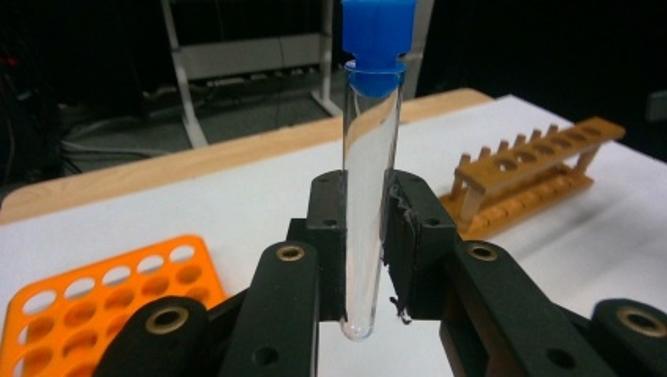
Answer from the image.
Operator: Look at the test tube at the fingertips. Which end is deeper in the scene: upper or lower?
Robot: lower
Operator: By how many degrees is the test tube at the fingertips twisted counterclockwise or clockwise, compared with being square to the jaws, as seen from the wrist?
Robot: 0 degrees
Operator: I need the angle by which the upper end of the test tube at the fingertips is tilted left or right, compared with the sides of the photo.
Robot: 3 degrees right
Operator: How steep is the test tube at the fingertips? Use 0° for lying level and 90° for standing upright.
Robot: 77 degrees
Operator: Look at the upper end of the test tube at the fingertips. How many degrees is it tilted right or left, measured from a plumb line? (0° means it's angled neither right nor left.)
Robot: 5 degrees left
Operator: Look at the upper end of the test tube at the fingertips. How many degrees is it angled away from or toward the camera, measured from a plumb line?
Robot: 12 degrees away
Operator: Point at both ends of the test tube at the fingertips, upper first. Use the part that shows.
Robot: [373, 62] and [357, 340]
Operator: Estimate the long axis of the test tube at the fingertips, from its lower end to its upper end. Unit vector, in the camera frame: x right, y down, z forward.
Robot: x=0.01, y=-0.90, z=-0.43
